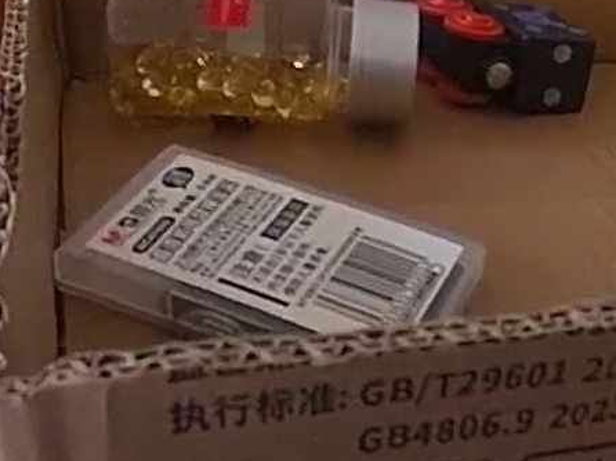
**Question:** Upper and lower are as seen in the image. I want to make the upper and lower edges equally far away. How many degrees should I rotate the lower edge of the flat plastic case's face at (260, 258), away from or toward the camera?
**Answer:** Turn it away from the camera by 51 degrees

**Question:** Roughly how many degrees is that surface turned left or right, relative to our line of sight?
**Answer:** Right by 3 degrees

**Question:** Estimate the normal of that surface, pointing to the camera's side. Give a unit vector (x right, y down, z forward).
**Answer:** (0.06, -0.79, -0.61)

